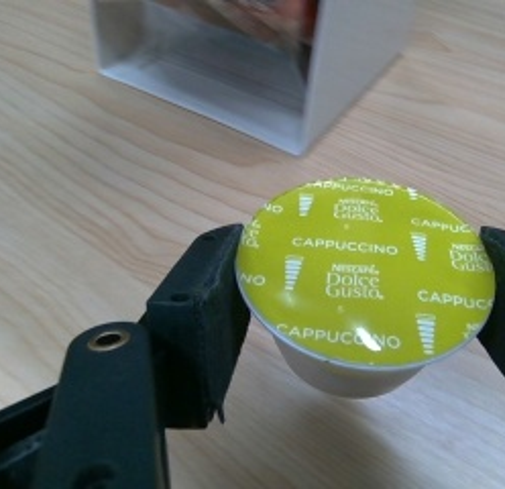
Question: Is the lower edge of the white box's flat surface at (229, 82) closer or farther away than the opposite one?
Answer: Closer.

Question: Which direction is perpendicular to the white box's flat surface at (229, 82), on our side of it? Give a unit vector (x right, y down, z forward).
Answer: [-0.07, -0.62, -0.78]

